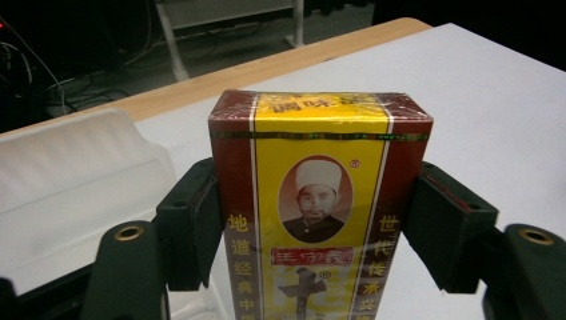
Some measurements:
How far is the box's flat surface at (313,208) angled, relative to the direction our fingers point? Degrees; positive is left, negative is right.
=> 0
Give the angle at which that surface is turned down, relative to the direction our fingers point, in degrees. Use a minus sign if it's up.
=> 8
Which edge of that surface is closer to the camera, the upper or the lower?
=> the upper edge
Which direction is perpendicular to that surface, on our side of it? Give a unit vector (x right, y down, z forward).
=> x=0.01, y=0.43, z=-0.90
